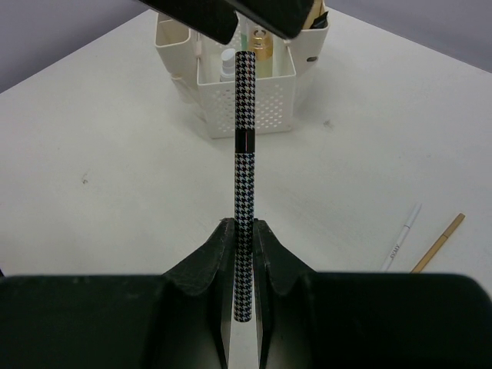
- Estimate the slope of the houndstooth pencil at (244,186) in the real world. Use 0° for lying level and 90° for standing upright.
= 36 degrees
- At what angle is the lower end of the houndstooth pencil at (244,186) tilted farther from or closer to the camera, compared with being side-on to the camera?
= farther by 6 degrees
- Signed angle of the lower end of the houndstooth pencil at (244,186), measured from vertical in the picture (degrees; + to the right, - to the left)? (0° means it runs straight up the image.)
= 0
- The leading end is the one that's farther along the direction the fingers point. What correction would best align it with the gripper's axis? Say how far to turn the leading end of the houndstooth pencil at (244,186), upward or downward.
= turn it down by 46 degrees
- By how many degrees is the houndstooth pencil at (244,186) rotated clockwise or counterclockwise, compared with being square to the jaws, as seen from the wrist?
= CW by 1 degree
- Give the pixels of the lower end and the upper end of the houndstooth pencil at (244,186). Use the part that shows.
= (243,321) and (244,51)
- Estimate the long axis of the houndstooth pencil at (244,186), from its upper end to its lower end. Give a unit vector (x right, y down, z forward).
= [-0.01, 1.00, 0.08]
